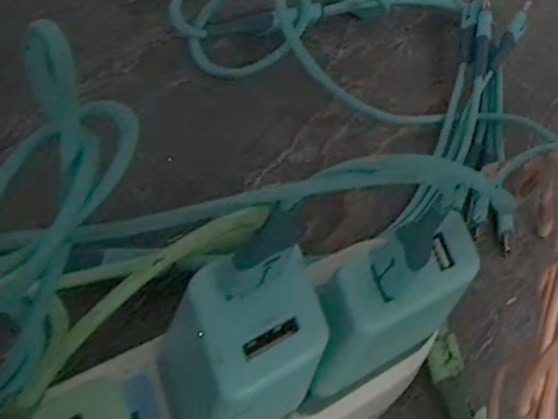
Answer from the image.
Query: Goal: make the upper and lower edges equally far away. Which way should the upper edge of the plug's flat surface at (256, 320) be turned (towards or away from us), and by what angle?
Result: turn it 23 deg towards us
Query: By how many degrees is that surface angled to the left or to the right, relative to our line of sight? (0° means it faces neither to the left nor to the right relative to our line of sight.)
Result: 9 deg right
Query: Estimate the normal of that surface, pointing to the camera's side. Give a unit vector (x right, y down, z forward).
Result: (0.16, -0.44, -0.88)
